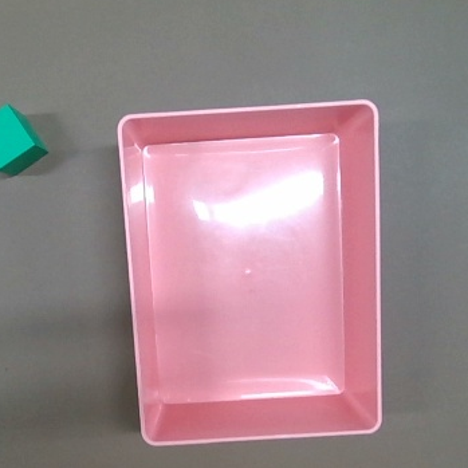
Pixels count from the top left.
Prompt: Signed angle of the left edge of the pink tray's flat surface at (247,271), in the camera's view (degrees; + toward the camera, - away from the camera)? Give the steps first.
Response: Normal (right, down, forward): [0.05, 0.01, -1.00]
Result: 4

